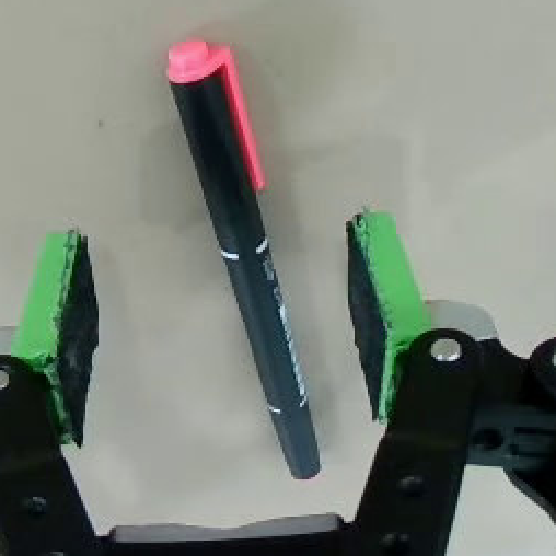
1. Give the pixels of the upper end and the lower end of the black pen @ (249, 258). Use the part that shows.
(192, 39) and (306, 478)
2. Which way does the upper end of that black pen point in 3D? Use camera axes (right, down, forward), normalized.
[-0.19, -0.77, -0.61]
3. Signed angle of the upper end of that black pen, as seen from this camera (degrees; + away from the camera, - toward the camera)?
-39
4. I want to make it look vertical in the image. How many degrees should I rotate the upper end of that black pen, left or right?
turn it 15° right
